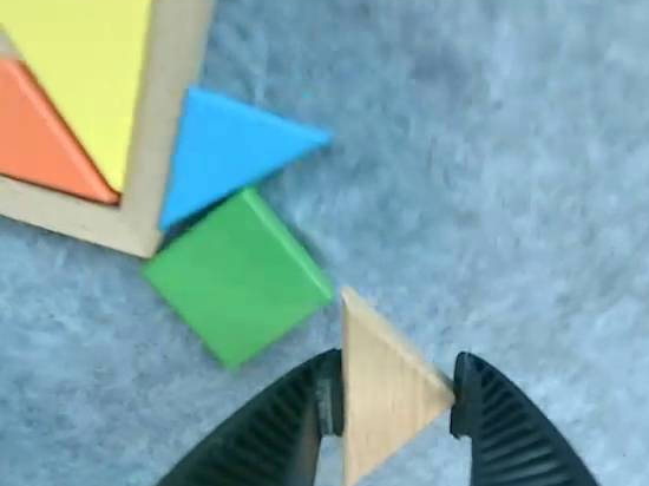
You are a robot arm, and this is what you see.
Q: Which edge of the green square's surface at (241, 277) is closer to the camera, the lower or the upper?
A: the upper edge
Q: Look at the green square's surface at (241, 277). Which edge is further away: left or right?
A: the left edge
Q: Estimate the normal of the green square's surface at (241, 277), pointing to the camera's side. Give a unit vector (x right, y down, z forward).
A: [-0.09, 0.27, -0.96]
